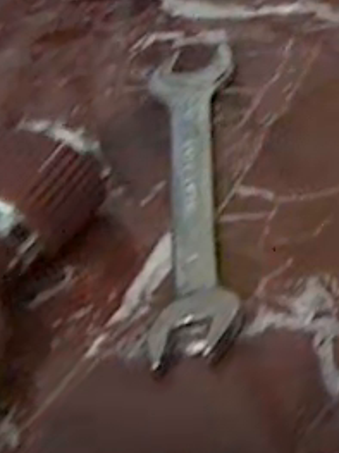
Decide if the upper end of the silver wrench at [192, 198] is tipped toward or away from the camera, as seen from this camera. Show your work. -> Ends: upper [185, 43]; lower [200, 363]
Axis, lower to upper (right, down, forward): x=-0.10, y=-0.65, z=0.75
Result: Away from the camera.
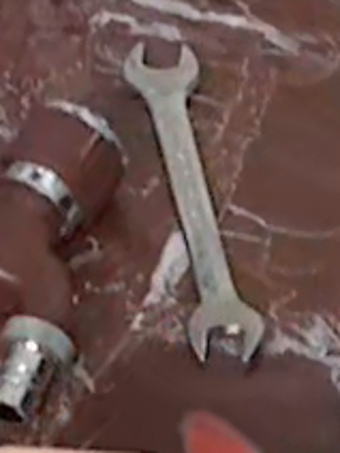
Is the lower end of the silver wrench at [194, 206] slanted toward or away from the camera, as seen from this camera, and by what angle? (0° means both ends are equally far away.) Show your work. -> Ends: lower [234, 370]; upper [153, 41]
Axis, upper to lower (right, down, forward): x=0.18, y=0.76, z=-0.63
Result: 40 degrees toward the camera.
